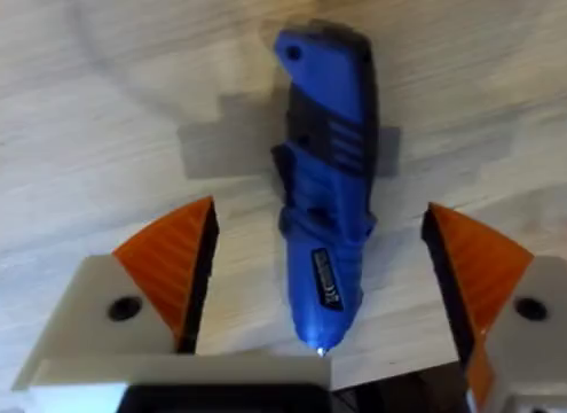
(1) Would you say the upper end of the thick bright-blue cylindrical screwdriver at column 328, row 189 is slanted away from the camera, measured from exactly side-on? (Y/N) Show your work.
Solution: Ends: upper column 332, row 21; lower column 324, row 353
Axis, lower to upper (right, down, forward): x=-0.03, y=-0.87, z=-0.50
Result: N
